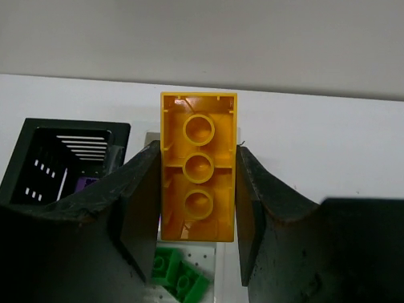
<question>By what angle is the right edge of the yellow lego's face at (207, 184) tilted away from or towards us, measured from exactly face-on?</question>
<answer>0°</answer>
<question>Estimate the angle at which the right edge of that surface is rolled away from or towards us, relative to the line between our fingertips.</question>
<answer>1° away from us</answer>
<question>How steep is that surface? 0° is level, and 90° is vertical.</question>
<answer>21°</answer>
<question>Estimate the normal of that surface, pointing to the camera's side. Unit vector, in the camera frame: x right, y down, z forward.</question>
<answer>x=-0.02, y=-0.02, z=-1.00</answer>
